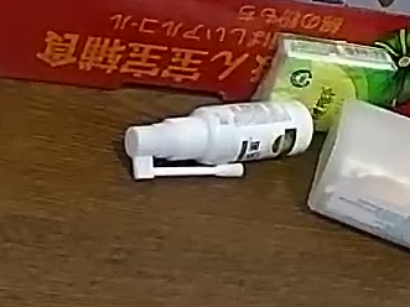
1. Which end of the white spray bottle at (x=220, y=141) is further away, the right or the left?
The right end
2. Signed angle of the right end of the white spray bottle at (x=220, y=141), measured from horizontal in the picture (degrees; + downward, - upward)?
-11
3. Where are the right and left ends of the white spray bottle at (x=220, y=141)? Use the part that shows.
(x=314, y=121) and (x=125, y=159)
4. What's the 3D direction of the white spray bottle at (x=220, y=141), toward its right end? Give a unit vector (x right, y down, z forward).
x=0.89, y=-0.18, z=0.41
